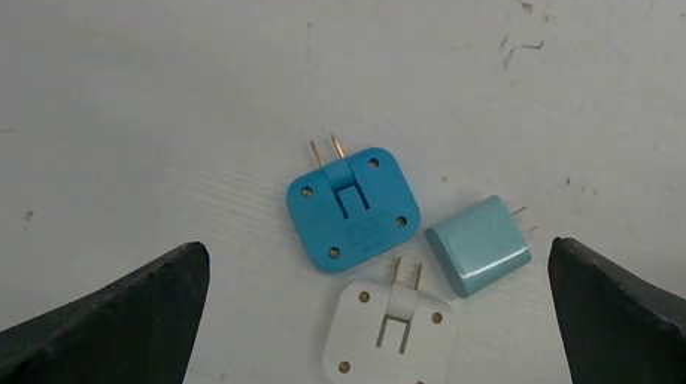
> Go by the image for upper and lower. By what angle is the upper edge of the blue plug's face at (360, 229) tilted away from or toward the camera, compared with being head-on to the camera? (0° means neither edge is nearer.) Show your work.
Normal (right, down, forward): x=0.03, y=-0.19, z=-0.98
Result: 7 deg away
